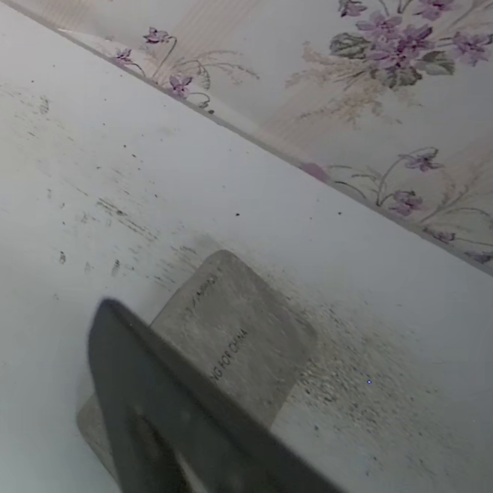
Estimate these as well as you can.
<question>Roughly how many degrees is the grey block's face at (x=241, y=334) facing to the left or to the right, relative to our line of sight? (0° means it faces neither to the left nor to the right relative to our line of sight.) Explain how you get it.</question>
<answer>Normal (right, down, forward): (0.62, -0.44, -0.65)
Result: Right by 41°</answer>
